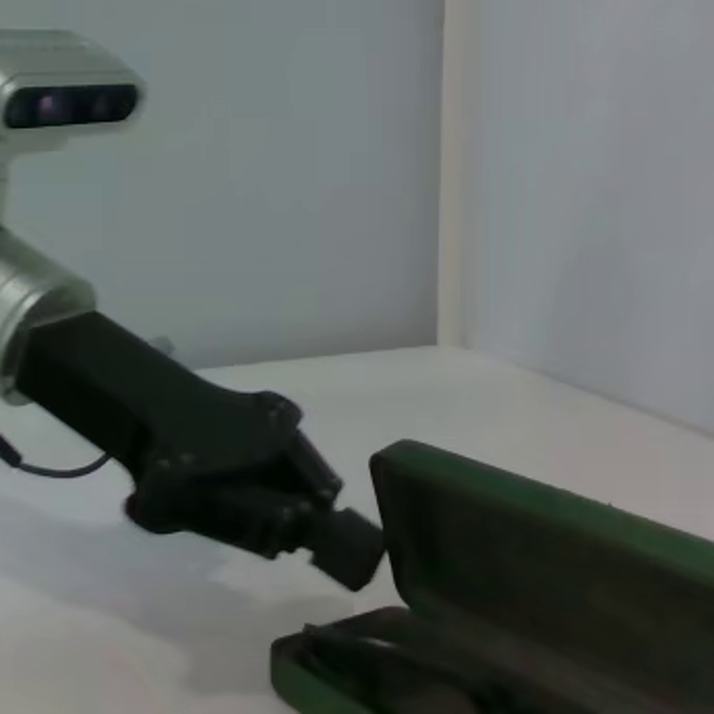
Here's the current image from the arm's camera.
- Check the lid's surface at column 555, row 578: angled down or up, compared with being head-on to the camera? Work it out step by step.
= Normal (right, down, forward): x=-0.69, y=0.28, z=-0.67
Result: down
